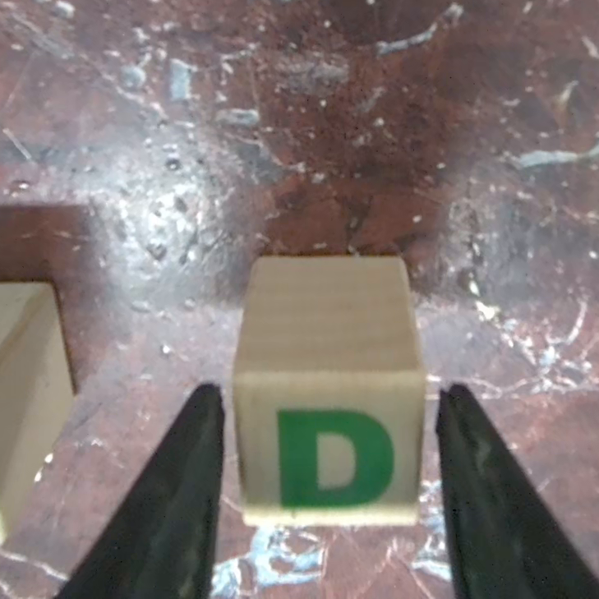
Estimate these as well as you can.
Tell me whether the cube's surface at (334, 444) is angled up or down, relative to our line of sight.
Down.

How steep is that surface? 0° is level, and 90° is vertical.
4°.

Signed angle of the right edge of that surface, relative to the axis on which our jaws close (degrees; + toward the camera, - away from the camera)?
-1

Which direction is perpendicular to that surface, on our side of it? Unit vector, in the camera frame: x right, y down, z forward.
(-0.04, 0.55, -0.83)

